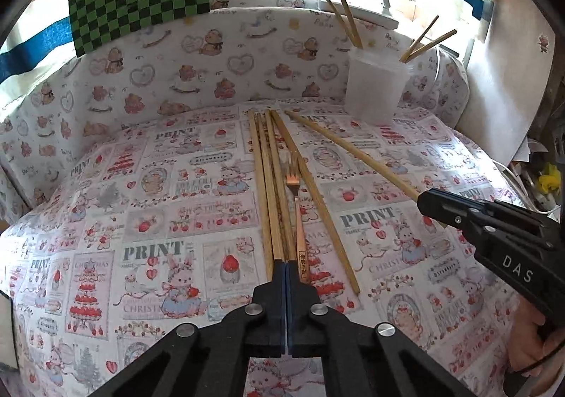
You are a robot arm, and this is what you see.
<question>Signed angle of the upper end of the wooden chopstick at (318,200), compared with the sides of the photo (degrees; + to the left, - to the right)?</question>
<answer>25</answer>
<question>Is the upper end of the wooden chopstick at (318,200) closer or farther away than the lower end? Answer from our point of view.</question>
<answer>farther away</answer>
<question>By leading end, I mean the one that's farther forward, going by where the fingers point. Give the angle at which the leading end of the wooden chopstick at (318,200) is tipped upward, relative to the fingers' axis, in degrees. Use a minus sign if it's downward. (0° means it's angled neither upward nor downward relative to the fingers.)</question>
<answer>37</answer>
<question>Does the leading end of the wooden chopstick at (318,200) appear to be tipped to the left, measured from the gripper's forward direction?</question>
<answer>yes</answer>
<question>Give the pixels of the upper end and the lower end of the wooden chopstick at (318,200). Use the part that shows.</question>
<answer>(273,109) and (358,294)</answer>
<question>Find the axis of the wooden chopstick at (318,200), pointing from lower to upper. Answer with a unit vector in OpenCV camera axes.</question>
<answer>x=-0.25, y=-0.74, z=0.62</answer>
